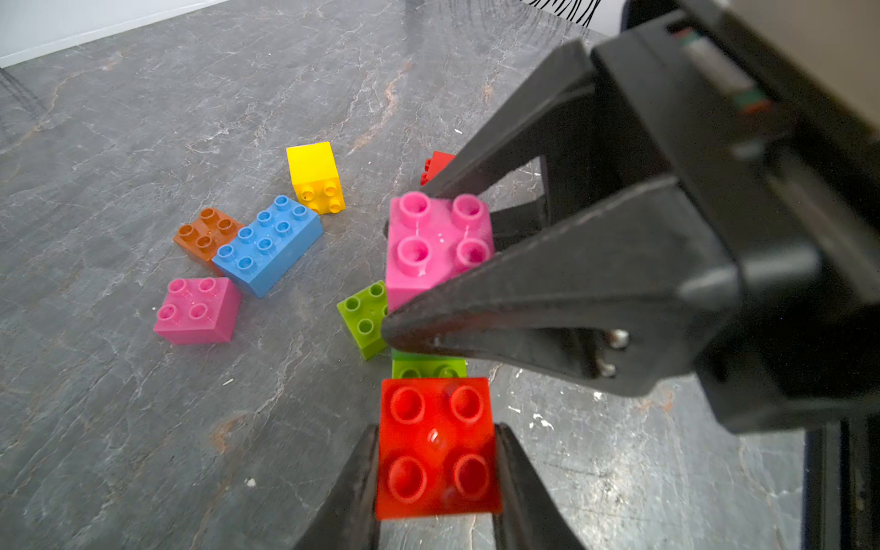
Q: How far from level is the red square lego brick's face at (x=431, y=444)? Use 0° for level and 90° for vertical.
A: 5°
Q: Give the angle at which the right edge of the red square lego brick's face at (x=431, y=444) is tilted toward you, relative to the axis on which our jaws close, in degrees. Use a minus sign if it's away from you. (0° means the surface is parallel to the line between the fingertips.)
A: -4
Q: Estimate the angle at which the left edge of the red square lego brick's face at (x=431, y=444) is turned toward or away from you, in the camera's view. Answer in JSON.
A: {"direction": "toward", "degrees": 3}
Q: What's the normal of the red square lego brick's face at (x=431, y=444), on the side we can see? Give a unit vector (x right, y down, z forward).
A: [0.07, -0.46, -0.89]
